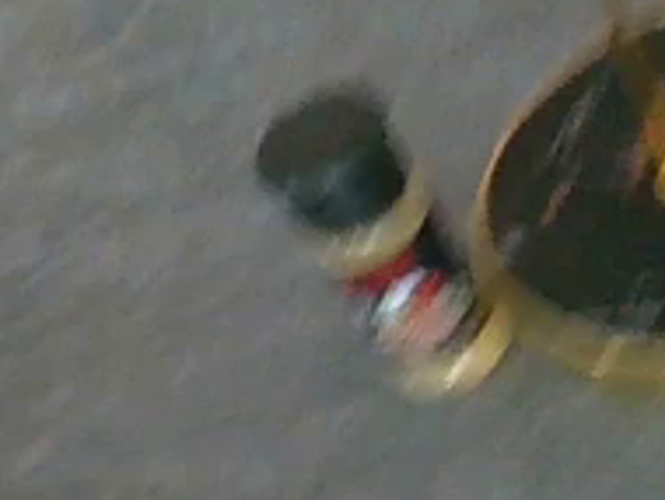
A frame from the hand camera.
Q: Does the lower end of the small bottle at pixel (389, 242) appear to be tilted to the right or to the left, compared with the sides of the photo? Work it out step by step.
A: Ends: lower (474, 384); upper (303, 102)
Result: right
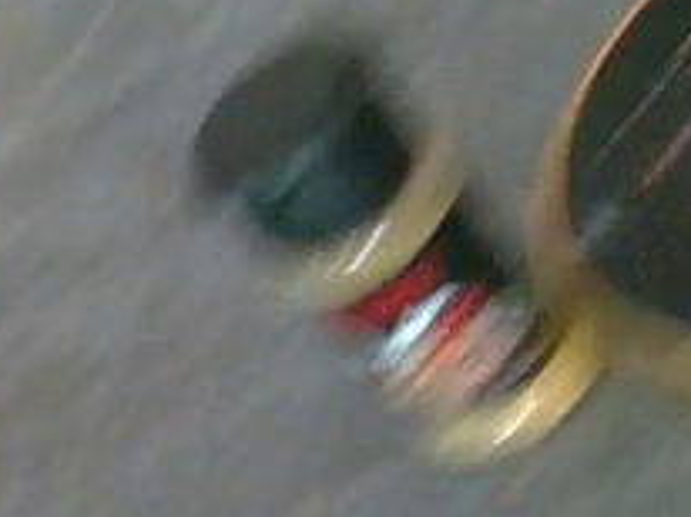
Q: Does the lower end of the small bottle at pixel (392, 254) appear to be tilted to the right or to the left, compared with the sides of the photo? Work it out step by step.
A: Ends: lower (535, 439); upper (249, 70)
Result: right
